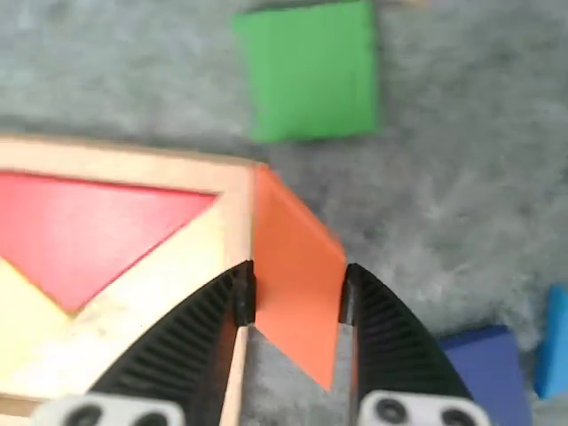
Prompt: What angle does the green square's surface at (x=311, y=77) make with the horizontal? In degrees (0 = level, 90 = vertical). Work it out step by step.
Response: Normal (right, down, forward): x=-0.04, y=0.31, z=-0.95
Up: x=-0.02, y=0.37, z=-0.93
Result: 3°.

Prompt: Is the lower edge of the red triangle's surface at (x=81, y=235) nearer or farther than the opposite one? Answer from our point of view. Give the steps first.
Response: Normal (right, down, forward): x=0.00, y=0.36, z=-0.93
Result: Farther.

